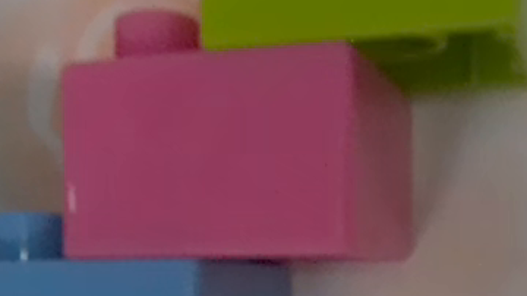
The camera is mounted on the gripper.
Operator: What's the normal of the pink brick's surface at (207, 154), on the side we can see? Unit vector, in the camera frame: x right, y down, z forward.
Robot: [-0.26, -0.10, -0.96]
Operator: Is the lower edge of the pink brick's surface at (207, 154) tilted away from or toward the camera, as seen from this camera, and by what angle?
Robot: 6 deg toward the camera
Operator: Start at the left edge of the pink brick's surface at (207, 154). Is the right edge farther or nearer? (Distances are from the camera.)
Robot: nearer
